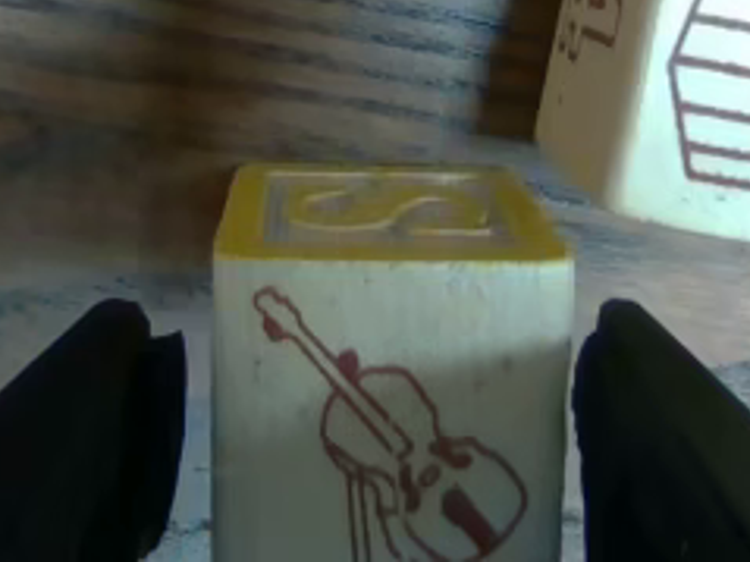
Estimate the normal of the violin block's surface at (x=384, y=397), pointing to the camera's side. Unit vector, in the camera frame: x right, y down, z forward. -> x=0.07, y=0.30, z=-0.95
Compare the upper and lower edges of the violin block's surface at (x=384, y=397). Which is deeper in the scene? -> the lower edge
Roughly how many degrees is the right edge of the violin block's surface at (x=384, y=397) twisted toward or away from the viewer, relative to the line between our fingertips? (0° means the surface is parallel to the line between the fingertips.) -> 2° away from the viewer
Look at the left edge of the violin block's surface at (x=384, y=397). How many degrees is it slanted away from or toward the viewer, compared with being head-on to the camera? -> 5° toward the viewer
